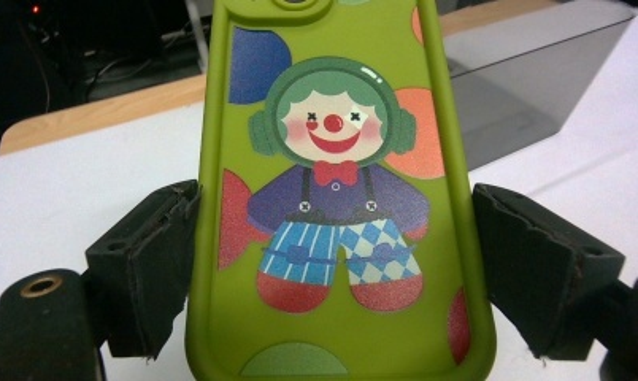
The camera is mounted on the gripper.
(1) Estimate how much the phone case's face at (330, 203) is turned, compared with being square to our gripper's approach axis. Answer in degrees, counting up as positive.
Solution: 33
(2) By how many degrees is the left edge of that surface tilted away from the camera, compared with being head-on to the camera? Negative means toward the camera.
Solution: -4
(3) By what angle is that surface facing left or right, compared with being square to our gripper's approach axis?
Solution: Left by 1°.
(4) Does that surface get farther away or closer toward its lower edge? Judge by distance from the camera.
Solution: Closer.
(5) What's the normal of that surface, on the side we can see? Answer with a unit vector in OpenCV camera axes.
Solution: (0.03, -0.27, -0.96)
